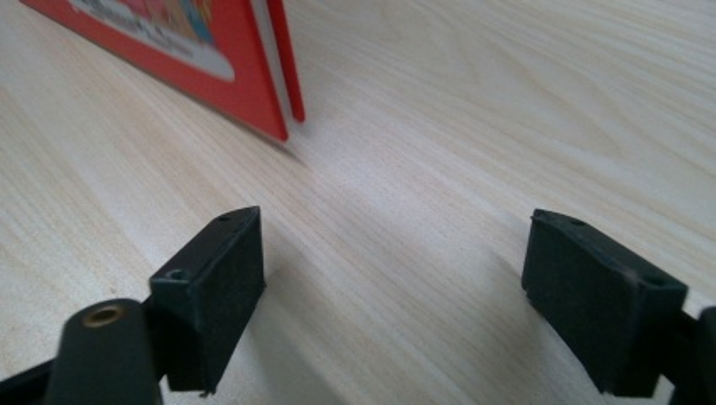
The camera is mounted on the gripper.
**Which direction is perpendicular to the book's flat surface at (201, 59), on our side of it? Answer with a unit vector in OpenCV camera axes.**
x=-0.57, y=0.65, z=-0.50

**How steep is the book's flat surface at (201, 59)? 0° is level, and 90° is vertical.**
84 deg

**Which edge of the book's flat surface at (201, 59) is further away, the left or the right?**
left

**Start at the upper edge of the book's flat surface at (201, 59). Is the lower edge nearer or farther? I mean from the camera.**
farther

